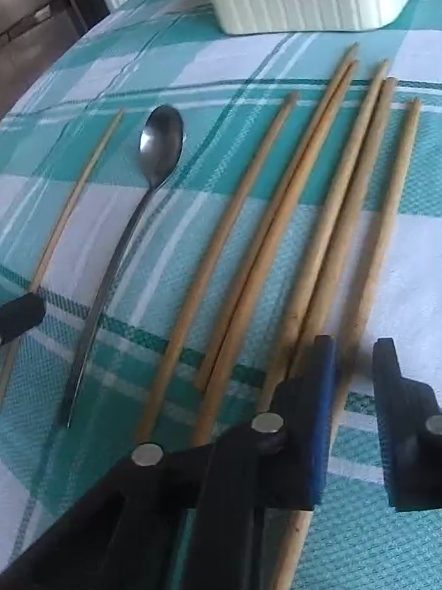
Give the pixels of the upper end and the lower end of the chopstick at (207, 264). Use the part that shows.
(295, 92) and (140, 444)

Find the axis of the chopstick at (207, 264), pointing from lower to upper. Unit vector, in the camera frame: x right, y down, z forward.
x=0.36, y=-0.88, z=0.31

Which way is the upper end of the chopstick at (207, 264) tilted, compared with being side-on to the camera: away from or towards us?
Away from us.

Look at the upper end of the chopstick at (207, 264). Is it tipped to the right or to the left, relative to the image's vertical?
To the right.

